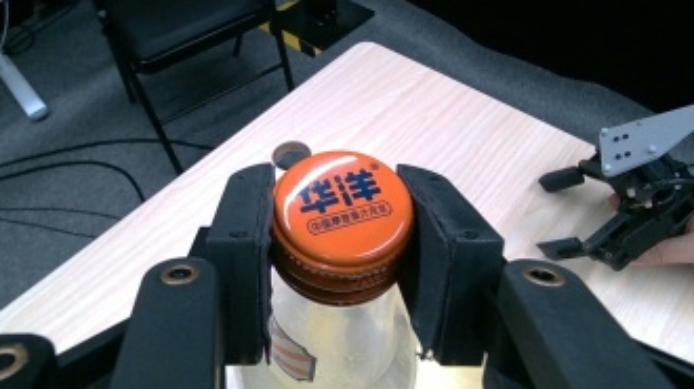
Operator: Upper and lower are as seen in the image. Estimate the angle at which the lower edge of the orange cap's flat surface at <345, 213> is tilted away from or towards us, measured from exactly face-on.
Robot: 37° towards us.
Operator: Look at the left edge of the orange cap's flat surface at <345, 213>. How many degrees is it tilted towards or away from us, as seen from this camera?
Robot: 4° towards us.
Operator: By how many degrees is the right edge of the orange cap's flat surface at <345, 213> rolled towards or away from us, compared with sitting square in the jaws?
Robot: 2° towards us.
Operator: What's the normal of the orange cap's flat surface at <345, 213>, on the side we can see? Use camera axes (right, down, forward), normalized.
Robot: x=0.05, y=-0.63, z=-0.77
